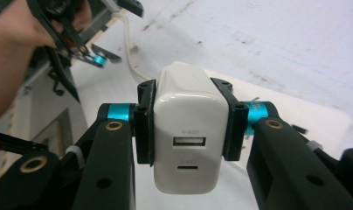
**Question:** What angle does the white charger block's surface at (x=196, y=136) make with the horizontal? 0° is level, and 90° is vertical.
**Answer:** 58°

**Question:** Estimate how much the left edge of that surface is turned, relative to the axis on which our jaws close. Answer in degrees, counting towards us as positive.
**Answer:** -1

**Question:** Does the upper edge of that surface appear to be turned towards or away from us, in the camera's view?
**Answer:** Towards us

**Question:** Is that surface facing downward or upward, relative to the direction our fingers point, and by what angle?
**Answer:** 3° downward

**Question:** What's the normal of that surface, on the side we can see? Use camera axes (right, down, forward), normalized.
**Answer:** [0.03, 0.36, -0.93]

